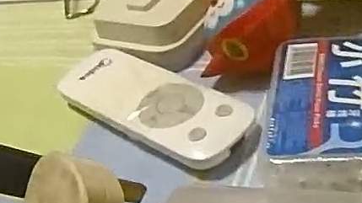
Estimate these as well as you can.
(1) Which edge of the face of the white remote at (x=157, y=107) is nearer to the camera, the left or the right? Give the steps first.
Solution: Normal (right, down, forward): (-0.25, -0.74, -0.63)
Result: right
